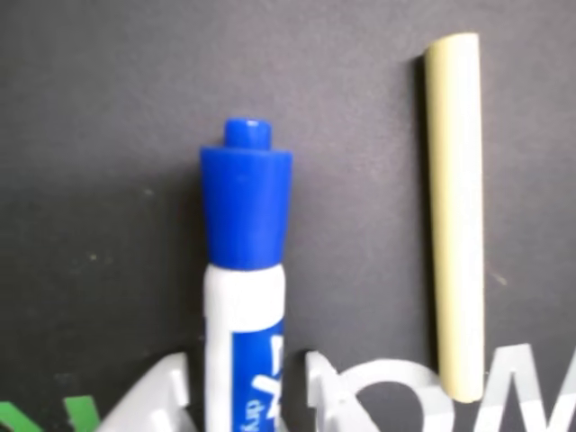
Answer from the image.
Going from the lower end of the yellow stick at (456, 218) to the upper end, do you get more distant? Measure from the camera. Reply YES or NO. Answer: NO
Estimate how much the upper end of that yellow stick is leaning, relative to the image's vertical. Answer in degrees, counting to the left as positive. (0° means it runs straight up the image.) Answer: 2
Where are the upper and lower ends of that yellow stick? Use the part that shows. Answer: (450, 35) and (460, 402)
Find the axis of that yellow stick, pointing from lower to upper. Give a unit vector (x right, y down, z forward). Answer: [-0.15, -0.96, -0.22]
